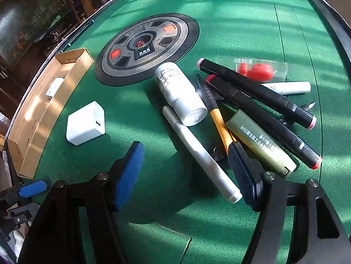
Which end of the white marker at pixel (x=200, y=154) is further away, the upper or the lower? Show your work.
Ends: upper (x=163, y=107); lower (x=238, y=200)
Axis, lower to upper (right, down, forward): [-0.49, -0.67, 0.56]
Result: upper

